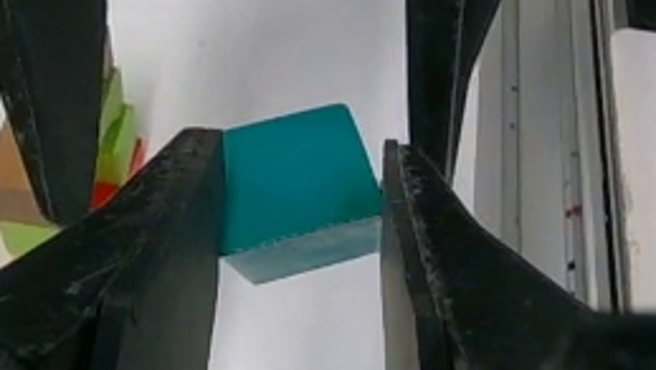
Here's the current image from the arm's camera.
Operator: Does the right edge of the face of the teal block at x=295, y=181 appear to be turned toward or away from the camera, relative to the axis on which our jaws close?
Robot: toward
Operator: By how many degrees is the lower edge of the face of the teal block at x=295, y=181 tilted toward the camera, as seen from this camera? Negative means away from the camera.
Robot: 42
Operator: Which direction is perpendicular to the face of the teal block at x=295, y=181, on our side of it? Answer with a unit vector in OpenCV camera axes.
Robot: (-0.18, -0.65, -0.74)
